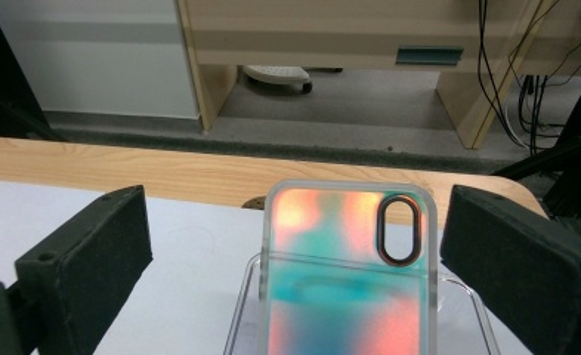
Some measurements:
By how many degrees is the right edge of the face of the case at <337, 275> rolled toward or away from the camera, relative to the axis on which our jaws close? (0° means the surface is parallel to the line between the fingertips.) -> toward the camera by 7°
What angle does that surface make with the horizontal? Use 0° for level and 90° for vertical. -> 42°
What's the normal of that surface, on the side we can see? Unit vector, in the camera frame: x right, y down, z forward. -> (-0.04, -0.12, -0.99)
